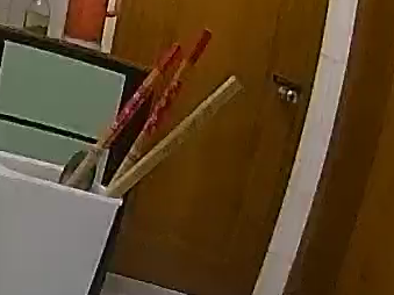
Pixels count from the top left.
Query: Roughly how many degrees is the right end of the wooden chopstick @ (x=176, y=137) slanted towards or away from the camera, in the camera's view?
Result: towards by 2 degrees
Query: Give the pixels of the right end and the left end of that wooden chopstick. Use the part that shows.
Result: (x=240, y=80) and (x=111, y=194)
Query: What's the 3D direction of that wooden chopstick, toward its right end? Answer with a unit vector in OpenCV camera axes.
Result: [0.76, -0.65, -0.02]
